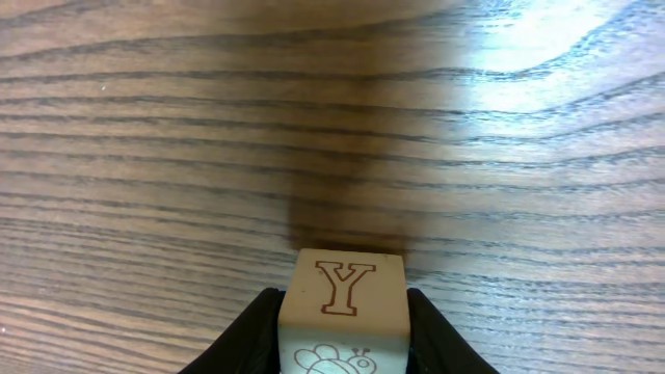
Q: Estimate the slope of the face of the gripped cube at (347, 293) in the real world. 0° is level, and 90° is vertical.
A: 88 degrees
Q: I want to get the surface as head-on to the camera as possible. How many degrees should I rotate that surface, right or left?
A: turn it 2 degrees left
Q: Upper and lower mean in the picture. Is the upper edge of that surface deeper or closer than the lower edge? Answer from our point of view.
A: deeper
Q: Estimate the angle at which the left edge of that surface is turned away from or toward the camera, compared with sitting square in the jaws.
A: 0 degrees
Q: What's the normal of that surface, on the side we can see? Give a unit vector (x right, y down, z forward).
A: x=0.00, y=-0.92, z=-0.39
